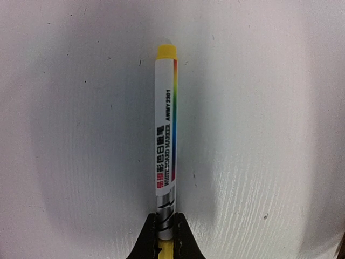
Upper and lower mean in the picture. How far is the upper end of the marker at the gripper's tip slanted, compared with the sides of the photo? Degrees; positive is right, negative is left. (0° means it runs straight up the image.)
0
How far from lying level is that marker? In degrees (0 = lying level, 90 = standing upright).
3 deg
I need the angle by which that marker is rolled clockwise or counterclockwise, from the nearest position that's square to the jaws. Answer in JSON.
{"direction": "none", "degrees": 0}
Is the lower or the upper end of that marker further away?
Lower
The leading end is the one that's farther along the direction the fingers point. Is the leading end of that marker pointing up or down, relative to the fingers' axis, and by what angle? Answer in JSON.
{"direction": "up", "degrees": 72}
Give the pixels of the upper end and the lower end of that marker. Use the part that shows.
(166, 45) and (166, 240)
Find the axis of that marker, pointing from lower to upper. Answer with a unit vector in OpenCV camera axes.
[0.01, -0.99, -0.15]
